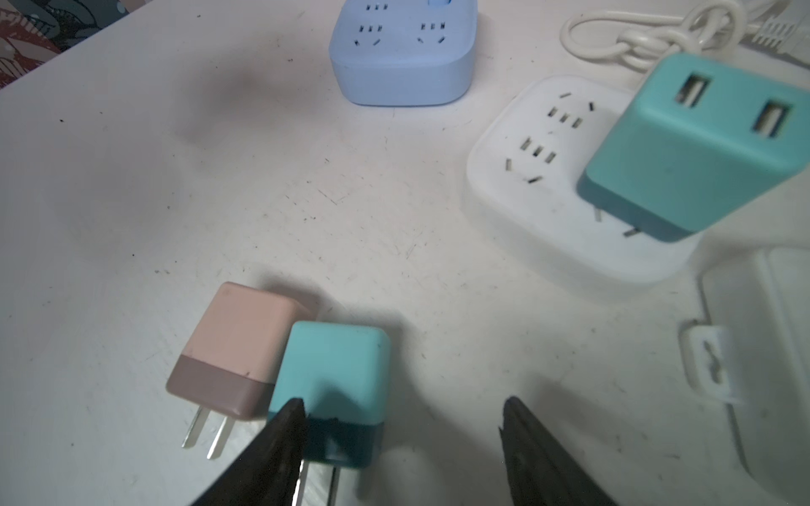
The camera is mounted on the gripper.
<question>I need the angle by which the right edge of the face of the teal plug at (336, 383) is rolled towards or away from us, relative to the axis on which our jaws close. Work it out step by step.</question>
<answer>Normal (right, down, forward): (-0.09, -0.44, -0.89)
Line between the fingertips: (1.00, 0.00, 0.01)
Result: Towards us by 6°.</answer>
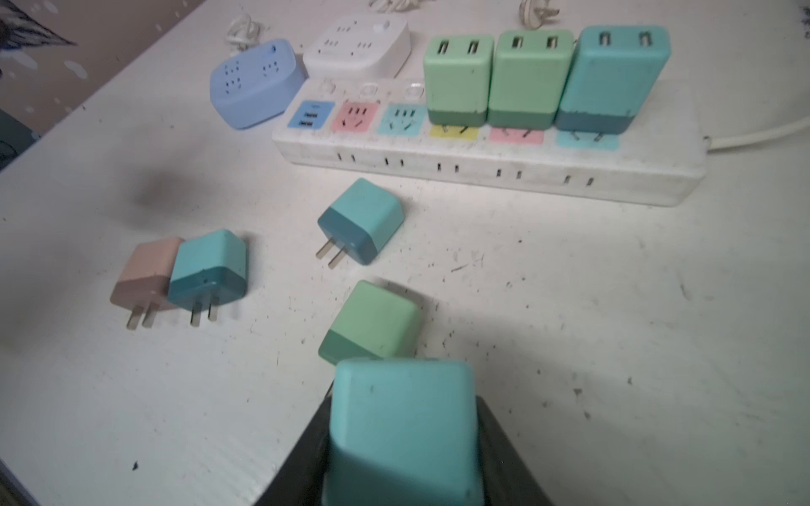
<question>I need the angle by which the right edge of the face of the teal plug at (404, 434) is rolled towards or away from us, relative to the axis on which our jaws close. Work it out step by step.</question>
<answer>Normal (right, down, forward): (-0.01, -0.37, -0.93)
Line between the fingertips: (1.00, 0.00, 0.01)
Result: Towards us by 2°.</answer>
